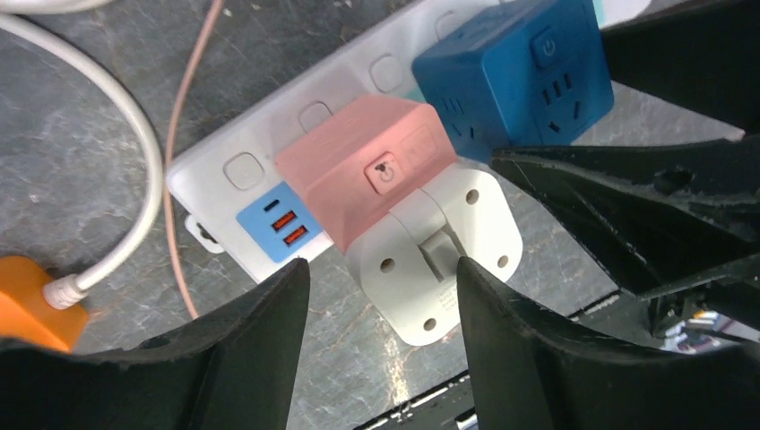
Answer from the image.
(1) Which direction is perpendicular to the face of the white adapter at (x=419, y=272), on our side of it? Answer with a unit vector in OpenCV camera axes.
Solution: x=0.38, y=0.27, z=-0.88
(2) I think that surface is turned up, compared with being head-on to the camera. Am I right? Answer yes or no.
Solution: no
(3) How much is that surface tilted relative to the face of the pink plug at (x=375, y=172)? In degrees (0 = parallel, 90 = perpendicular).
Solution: 4 degrees
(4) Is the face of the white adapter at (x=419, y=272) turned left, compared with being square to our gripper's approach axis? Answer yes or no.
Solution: no
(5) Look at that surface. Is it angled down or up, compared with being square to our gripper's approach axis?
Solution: up
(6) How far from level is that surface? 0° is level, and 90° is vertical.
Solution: 2 degrees
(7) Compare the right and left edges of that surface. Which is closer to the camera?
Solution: the left edge
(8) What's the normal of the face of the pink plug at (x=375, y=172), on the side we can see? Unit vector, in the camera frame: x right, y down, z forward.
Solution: x=0.33, y=0.23, z=-0.91
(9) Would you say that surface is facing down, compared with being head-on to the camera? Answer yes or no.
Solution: yes
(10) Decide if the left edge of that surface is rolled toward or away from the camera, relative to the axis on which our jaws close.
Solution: toward the camera
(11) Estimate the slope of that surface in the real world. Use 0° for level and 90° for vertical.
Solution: 6 degrees
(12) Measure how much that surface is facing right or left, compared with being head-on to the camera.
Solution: 19 degrees right
